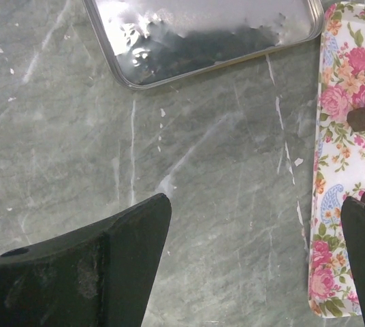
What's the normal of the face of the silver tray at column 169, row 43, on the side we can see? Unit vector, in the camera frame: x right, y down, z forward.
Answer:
[-0.04, -0.02, -1.00]
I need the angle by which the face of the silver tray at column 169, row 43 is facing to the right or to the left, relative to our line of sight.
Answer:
left by 4°
